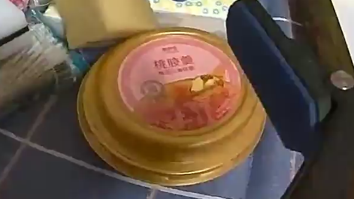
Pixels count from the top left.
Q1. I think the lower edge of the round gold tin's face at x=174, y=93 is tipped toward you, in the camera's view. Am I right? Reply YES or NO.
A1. YES

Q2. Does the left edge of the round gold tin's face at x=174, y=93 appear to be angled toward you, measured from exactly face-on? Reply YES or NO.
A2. YES

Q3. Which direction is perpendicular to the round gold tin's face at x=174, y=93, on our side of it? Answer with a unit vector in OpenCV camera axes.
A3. x=0.13, y=-0.57, z=-0.81

